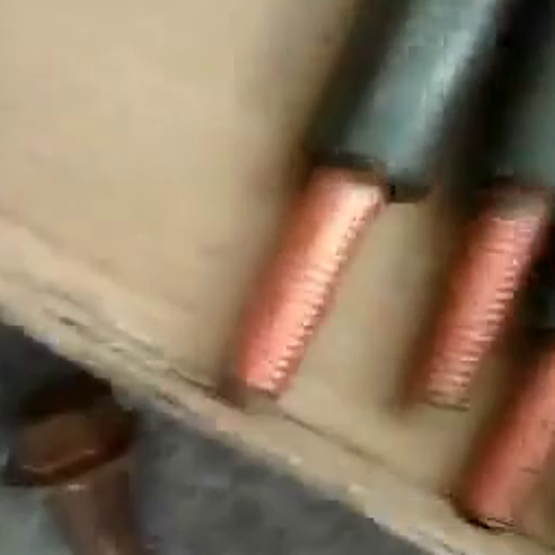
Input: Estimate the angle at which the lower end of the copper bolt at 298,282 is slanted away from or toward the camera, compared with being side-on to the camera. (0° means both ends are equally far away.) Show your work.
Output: Ends: lower 246,387; upper 354,169
Axis, upper to lower (right, down, forward): x=-0.41, y=0.89, z=-0.18
Result: toward by 11 degrees
